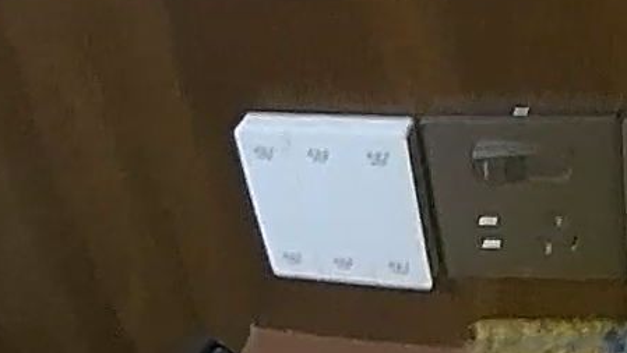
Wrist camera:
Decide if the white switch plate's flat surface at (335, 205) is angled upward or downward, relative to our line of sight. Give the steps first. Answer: Normal (right, down, forward): x=-0.39, y=0.53, z=-0.75
Result: down
